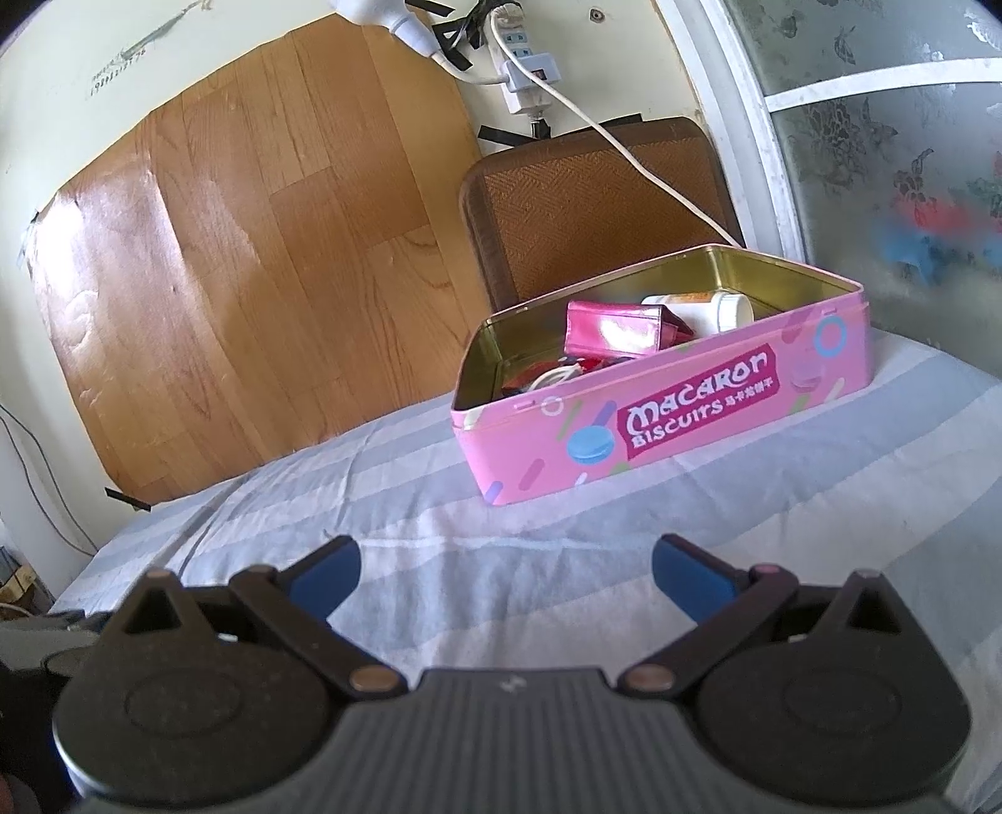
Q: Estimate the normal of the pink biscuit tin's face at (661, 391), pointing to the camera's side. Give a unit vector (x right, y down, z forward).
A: x=-0.04, y=0.39, z=-0.92
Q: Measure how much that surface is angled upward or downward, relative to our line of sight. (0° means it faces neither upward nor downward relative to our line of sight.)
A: Down by 22 deg.
